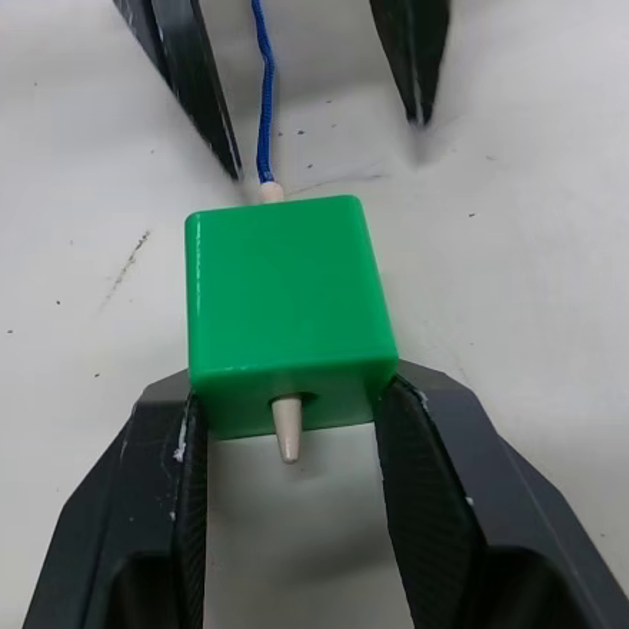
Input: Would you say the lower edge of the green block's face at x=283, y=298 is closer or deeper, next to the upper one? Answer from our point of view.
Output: closer
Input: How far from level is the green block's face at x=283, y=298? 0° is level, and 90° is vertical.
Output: 3°
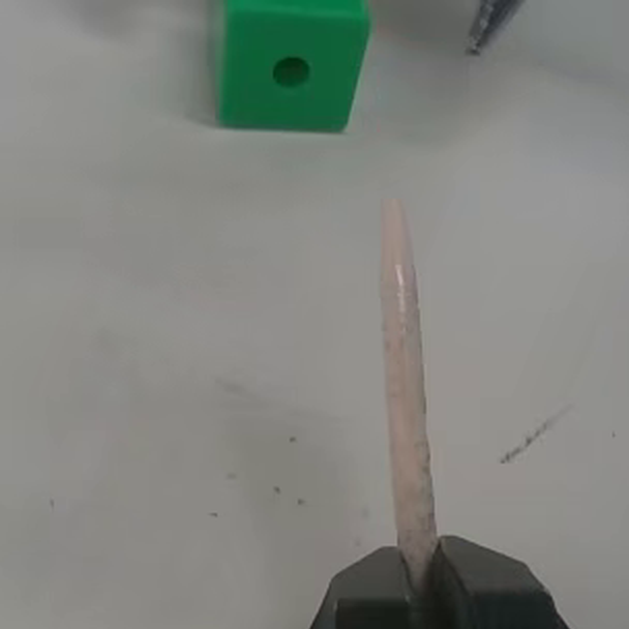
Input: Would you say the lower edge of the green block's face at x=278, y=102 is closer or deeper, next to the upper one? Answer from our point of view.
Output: deeper
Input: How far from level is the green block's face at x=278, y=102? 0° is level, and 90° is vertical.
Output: 89°
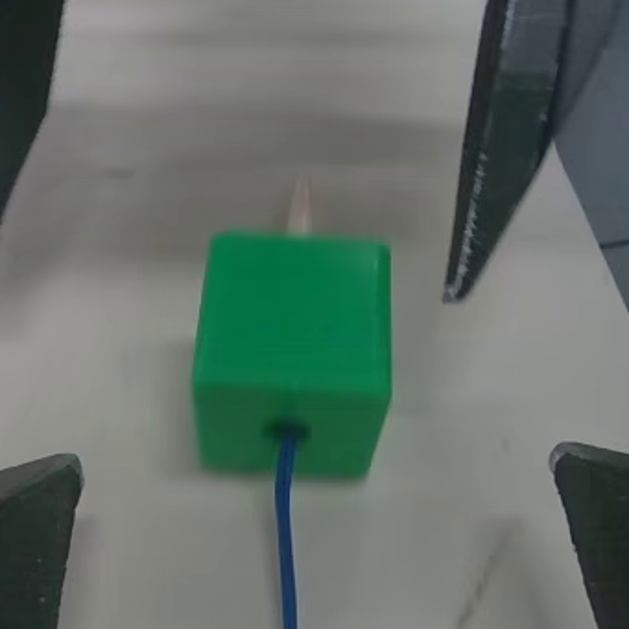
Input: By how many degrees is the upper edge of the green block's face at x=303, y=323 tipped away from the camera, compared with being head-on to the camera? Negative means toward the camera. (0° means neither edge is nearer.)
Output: 37
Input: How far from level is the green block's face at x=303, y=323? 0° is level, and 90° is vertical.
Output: 2°
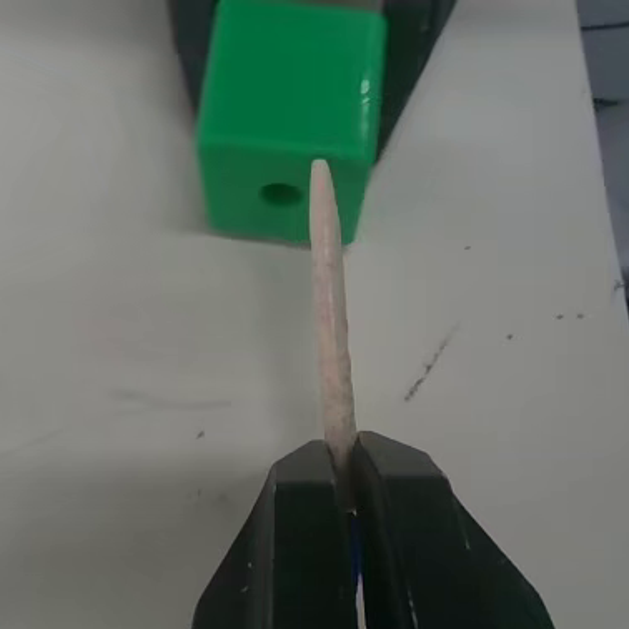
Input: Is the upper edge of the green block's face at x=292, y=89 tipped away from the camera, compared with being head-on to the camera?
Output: yes
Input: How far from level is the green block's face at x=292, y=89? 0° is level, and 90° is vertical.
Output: 4°
